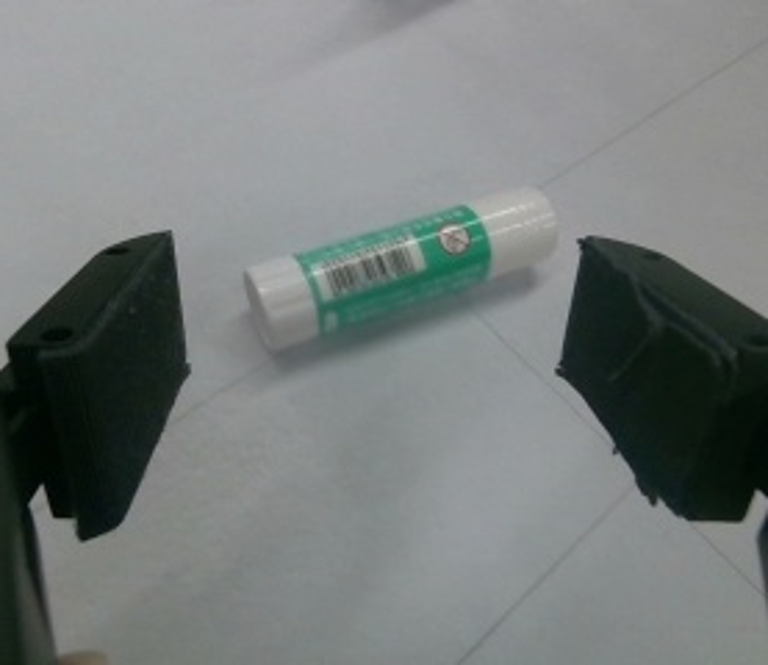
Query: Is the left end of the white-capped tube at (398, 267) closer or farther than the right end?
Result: Closer.
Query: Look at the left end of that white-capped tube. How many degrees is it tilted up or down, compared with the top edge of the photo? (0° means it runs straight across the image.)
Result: Down by 18°.
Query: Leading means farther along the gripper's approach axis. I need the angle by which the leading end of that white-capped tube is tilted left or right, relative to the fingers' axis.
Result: Right by 70°.
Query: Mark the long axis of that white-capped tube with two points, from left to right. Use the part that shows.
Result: (252, 315) and (554, 216)
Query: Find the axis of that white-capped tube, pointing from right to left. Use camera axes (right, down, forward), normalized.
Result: [-0.89, 0.32, -0.32]
